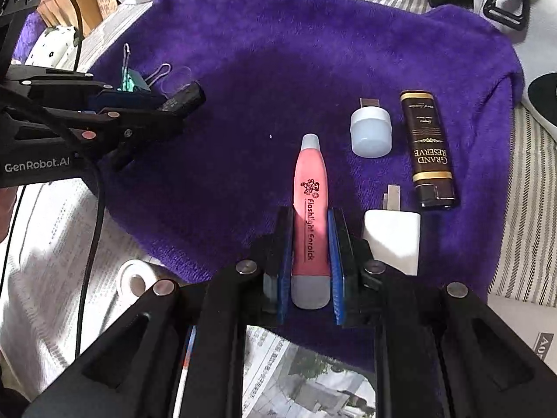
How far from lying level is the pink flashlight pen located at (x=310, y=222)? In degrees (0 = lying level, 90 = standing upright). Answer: 3 deg.
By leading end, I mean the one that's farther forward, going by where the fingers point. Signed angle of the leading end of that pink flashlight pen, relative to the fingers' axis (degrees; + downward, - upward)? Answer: -44
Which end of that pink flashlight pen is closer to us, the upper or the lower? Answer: The lower end.
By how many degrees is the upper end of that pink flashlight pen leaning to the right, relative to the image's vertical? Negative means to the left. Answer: 0
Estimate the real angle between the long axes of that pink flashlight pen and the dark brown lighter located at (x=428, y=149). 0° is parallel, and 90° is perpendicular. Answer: 3 deg.
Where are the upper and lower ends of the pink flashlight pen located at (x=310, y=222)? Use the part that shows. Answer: (x=310, y=134) and (x=311, y=309)
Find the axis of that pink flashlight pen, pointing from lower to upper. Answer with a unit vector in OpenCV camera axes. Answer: (0.04, -0.95, 0.30)
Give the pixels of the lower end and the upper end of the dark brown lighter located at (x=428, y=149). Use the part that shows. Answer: (x=437, y=210) and (x=415, y=88)
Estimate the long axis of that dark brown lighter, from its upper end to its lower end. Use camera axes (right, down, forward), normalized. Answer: (-0.09, 0.96, -0.27)
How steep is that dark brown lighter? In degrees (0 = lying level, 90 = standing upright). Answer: 2 deg.
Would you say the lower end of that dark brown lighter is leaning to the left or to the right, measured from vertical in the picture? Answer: To the right.
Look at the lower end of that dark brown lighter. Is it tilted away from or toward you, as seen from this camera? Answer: Toward me.
